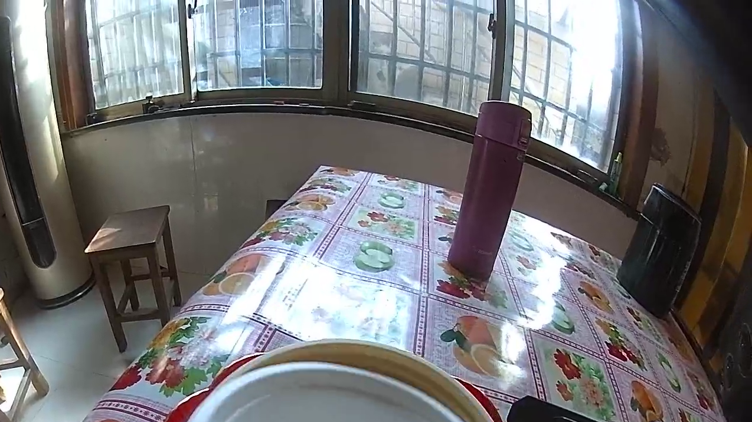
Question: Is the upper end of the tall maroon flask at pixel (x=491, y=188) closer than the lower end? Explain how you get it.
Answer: Ends: upper (x=506, y=101); lower (x=468, y=276)
Axis, lower to upper (right, down, forward): [0.14, -0.94, -0.32]
Result: Yes.

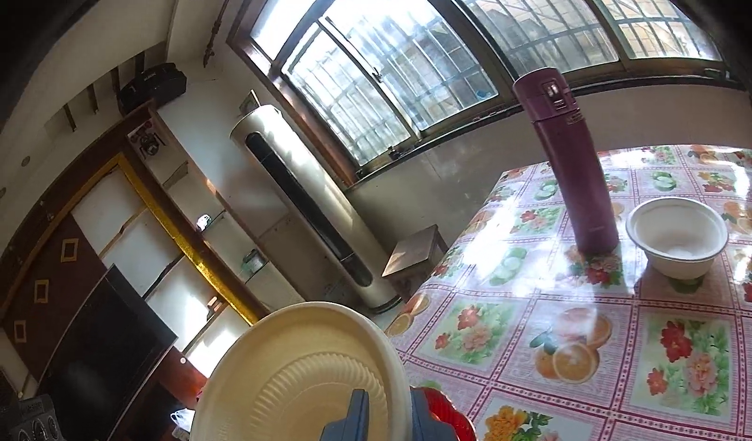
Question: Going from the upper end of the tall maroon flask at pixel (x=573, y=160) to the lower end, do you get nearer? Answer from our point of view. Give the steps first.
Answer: Ends: lower (x=603, y=253); upper (x=527, y=73)
Axis, upper to lower (right, down, forward): [0.60, 0.77, 0.19]
Result: No.

